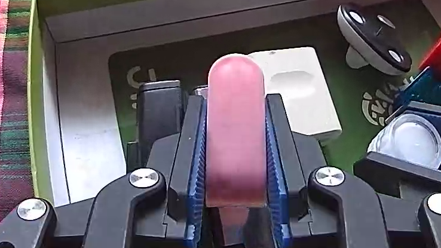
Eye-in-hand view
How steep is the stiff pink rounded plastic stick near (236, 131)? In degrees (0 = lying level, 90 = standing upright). 11°
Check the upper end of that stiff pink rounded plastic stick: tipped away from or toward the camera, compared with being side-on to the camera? Away
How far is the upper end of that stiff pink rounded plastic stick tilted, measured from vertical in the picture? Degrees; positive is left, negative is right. 0
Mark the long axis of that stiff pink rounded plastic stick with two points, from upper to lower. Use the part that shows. (236, 54) and (235, 208)
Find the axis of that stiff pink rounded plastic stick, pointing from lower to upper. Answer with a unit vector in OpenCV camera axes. [0.02, -0.98, 0.21]
